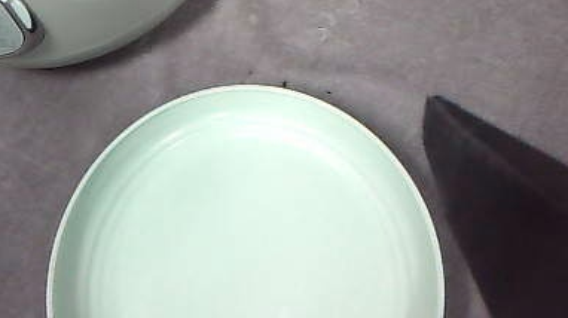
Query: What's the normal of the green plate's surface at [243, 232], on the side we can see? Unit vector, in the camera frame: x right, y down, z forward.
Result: [-0.11, -0.37, -0.92]
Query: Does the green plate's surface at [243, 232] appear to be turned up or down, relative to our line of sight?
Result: Up.
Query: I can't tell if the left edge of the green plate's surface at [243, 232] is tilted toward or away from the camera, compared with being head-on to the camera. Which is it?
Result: Away.
